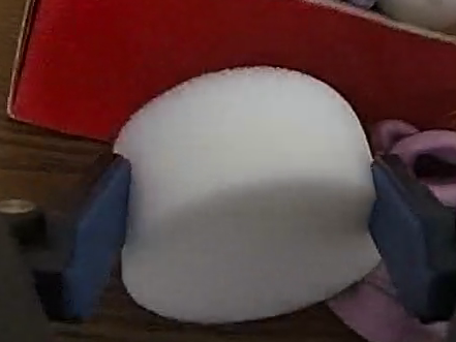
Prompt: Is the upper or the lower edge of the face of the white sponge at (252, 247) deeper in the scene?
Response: The lower edge

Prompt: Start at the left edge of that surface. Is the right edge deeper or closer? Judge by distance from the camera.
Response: Deeper

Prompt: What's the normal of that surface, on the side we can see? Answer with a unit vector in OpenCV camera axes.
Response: [0.07, 0.73, -0.68]

